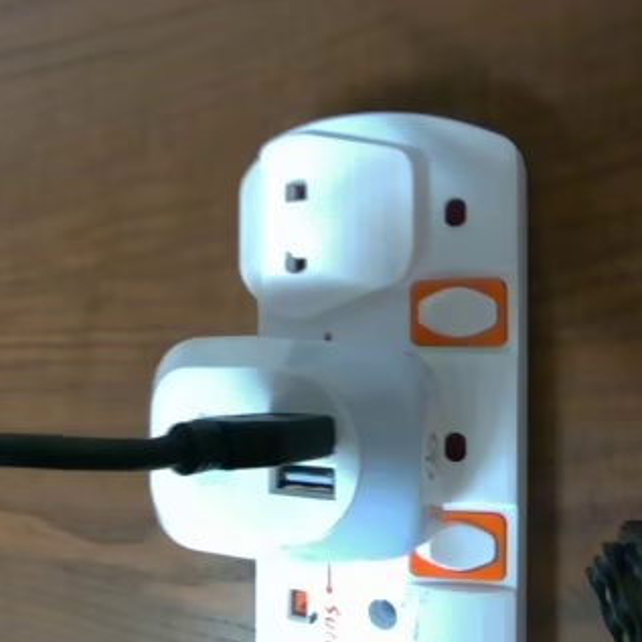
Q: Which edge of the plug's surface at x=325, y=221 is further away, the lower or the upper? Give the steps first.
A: Normal (right, down, forward): [-0.43, -0.11, -0.90]
Result: The upper edge.
